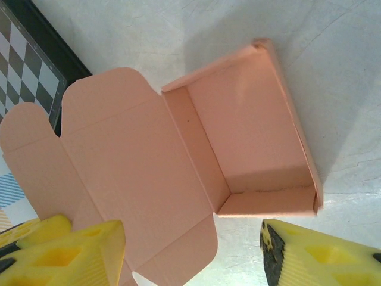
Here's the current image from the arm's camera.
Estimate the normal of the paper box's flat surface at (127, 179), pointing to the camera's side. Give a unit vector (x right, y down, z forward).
[0.53, -0.06, -0.85]
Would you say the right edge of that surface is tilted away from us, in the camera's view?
Yes
